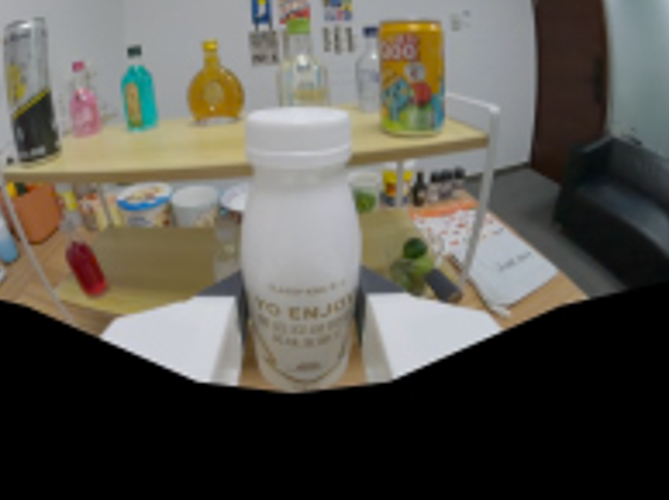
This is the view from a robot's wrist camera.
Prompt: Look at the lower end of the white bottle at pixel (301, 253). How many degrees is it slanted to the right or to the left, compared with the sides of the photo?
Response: right by 3°

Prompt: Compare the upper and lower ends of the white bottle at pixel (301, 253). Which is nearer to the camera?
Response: upper

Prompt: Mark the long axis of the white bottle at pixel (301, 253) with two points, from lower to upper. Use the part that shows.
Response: (308, 390) and (294, 110)

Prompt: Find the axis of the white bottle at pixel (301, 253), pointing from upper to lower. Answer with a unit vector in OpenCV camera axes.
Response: [0.01, 0.88, 0.48]

